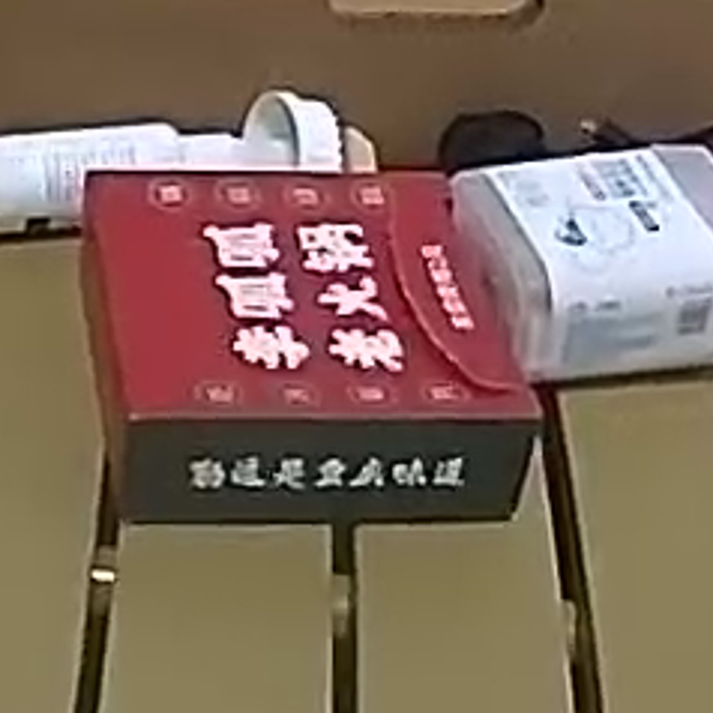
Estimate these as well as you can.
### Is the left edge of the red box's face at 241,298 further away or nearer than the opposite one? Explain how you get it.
Normal (right, down, forward): x=0.19, y=-0.78, z=-0.60
Result: Nearer

